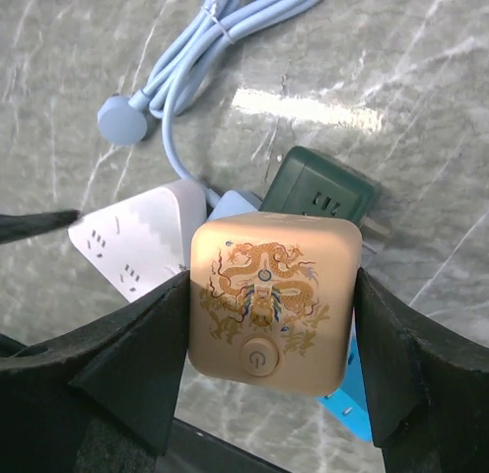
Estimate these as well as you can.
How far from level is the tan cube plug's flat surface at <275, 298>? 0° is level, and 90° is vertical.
13 degrees
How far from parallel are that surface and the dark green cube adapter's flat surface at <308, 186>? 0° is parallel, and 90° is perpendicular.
13 degrees
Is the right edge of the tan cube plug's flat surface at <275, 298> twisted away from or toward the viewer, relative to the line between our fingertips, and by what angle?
7 degrees toward the viewer
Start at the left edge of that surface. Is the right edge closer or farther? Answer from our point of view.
closer
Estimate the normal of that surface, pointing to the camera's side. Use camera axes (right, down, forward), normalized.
[-0.24, 0.06, -0.97]
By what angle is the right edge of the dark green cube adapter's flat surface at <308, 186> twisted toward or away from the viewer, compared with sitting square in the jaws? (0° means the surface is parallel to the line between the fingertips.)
20 degrees toward the viewer
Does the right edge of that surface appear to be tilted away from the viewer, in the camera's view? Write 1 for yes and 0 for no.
0
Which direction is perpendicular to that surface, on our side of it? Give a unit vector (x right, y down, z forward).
[-0.45, 0.13, -0.89]
